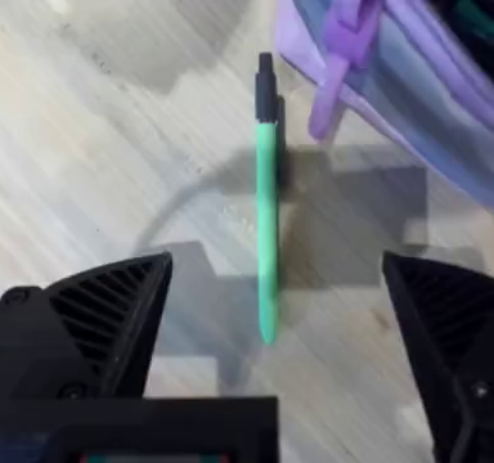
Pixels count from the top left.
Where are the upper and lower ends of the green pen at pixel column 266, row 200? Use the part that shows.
column 265, row 53 and column 268, row 344
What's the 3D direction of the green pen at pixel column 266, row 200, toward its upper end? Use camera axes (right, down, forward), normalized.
x=-0.02, y=-0.99, z=-0.16
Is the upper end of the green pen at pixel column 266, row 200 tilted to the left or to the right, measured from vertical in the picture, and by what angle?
Left by 1 degree
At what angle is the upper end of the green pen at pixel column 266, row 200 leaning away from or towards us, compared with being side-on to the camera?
Towards by 6 degrees
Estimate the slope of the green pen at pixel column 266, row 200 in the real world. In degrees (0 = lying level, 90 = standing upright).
1 degree
